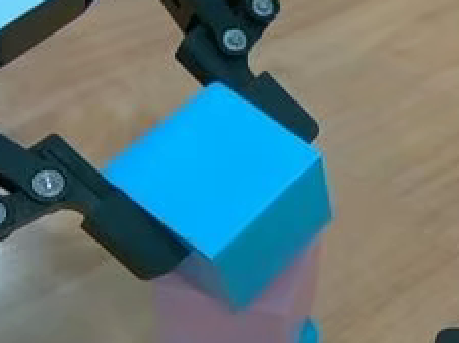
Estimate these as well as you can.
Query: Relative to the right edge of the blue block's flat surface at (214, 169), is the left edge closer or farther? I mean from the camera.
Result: Farther.
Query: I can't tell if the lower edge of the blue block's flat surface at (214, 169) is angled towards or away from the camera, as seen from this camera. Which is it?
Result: Towards.
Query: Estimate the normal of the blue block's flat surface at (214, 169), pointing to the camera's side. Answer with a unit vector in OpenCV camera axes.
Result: x=-0.17, y=-0.48, z=-0.86
